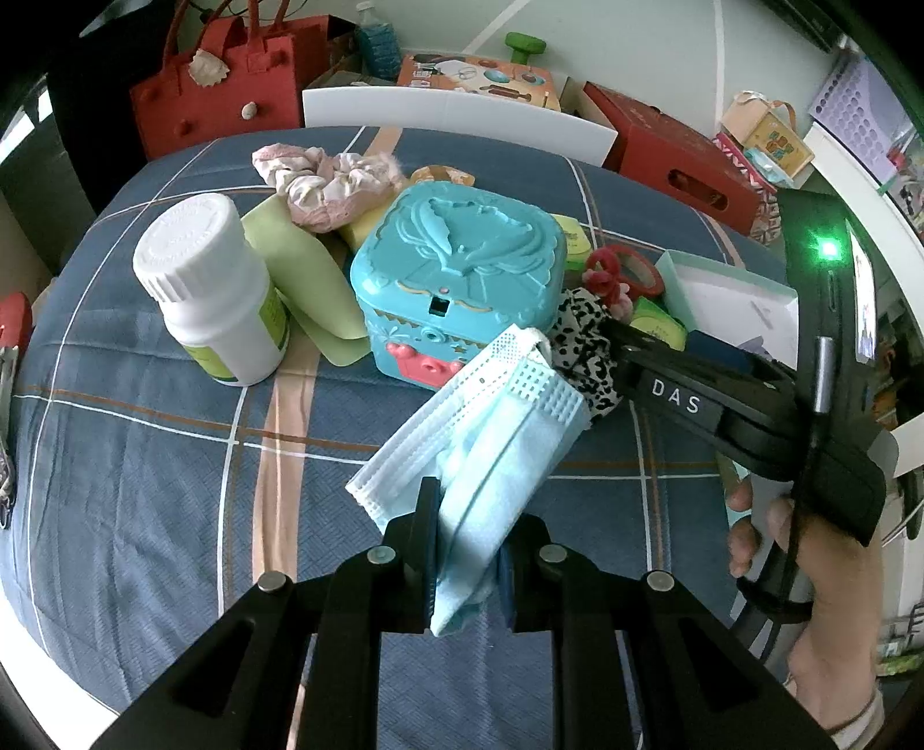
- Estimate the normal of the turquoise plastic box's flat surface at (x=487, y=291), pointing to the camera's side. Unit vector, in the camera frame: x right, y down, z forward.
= x=0.11, y=-0.37, z=-0.92
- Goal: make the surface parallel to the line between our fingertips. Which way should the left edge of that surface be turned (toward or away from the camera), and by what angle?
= Turn it 5 degrees away from the camera.
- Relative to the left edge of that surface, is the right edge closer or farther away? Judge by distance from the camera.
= Farther away.
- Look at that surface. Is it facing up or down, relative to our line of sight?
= Up.
